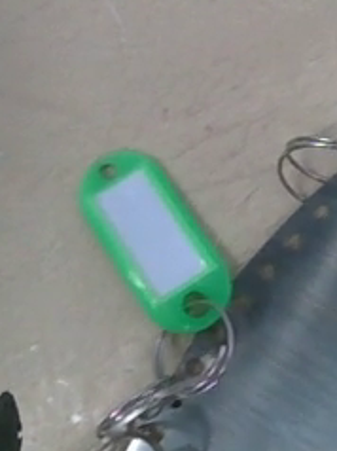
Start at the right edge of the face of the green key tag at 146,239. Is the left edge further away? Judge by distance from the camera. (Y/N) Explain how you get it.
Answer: Normal (right, down, forward): x=-0.18, y=-0.11, z=-0.98
Result: Y
